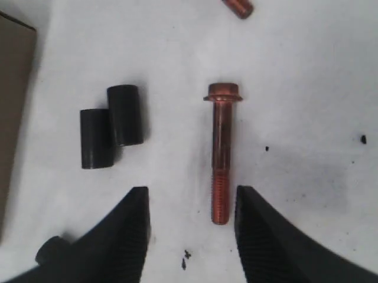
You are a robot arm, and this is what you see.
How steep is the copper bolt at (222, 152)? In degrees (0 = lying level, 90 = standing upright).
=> 5 degrees
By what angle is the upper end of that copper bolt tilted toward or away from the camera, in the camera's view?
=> toward by 3 degrees
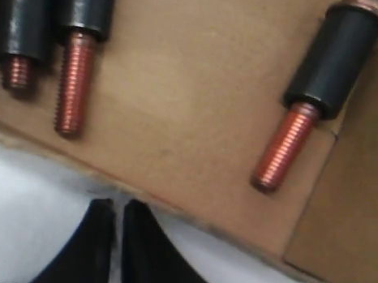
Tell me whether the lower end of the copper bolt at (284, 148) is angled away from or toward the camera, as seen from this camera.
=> toward
